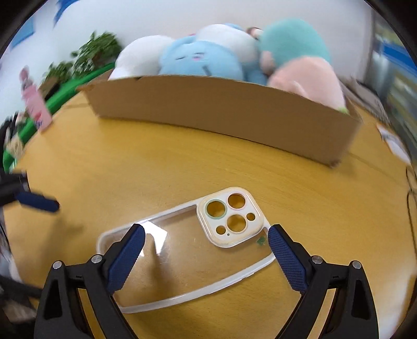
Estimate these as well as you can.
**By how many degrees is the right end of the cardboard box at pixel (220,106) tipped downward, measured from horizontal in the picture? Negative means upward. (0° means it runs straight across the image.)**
11

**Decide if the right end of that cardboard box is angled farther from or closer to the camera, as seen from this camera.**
Closer to the camera

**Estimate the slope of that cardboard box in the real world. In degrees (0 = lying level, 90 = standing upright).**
2°

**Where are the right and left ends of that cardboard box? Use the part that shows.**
(354,152) and (79,100)

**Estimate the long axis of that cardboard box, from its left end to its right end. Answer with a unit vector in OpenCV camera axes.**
(0.93, 0.28, -0.23)

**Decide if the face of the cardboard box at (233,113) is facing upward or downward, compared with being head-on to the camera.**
Downward

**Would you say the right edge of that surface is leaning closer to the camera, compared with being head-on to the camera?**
Yes

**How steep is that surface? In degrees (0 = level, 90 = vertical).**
88°

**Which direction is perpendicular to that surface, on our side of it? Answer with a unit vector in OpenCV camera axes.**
(-0.36, 0.76, -0.55)

